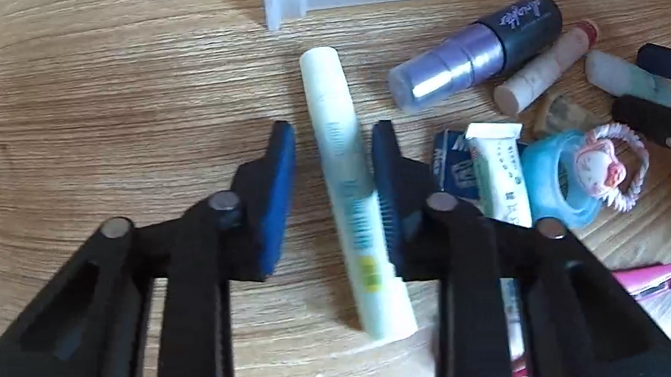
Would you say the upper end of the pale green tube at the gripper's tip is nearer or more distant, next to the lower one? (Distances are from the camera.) More distant.
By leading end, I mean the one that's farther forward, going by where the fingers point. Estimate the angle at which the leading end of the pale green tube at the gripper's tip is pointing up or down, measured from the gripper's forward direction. 42° up.
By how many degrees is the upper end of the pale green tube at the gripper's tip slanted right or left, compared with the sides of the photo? 14° left.
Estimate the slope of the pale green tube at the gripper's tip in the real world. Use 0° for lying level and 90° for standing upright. 0°.
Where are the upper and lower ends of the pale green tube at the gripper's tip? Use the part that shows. x=315, y=48 and x=389, y=342
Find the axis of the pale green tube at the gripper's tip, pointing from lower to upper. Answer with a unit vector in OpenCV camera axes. x=-0.22, y=-0.96, z=0.17
